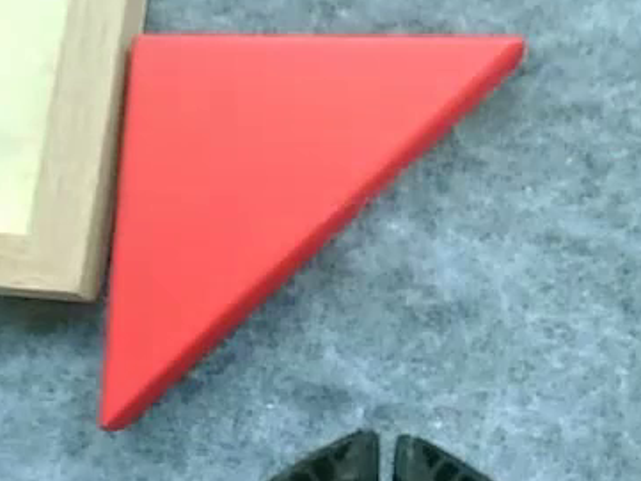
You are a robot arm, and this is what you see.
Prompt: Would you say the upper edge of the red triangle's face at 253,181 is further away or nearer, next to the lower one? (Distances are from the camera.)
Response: Further away.

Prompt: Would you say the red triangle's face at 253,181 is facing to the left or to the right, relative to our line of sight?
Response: Left.

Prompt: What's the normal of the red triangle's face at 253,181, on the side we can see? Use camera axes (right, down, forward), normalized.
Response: x=-0.15, y=-0.25, z=-0.96

